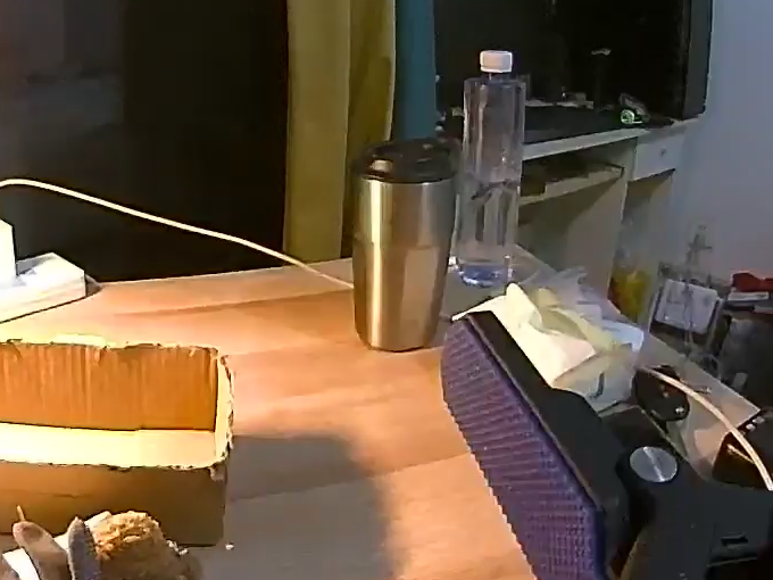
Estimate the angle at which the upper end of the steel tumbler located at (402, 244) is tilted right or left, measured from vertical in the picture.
3 degrees right.
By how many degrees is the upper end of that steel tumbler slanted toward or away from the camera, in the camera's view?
23 degrees toward the camera.
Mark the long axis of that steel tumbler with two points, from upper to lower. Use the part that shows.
(406, 136) and (394, 352)
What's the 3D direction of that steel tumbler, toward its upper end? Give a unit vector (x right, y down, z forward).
x=0.05, y=-0.90, z=-0.43
